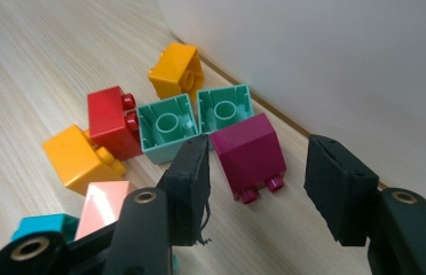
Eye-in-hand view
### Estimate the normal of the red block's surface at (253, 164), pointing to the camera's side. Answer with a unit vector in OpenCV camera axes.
(0.15, 0.34, -0.93)

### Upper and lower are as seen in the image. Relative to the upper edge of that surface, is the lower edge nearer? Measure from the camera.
No

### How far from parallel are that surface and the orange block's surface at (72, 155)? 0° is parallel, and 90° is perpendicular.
51°

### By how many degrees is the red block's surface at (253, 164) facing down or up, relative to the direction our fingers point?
2° down

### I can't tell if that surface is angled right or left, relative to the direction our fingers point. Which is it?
Right

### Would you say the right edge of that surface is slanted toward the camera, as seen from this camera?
No

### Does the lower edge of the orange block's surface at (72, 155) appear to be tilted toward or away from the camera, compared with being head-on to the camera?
Toward

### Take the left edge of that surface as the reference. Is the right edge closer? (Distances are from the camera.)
Yes

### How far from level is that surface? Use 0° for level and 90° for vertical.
1°

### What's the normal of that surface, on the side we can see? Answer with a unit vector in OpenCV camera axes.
(-0.12, -0.47, -0.87)

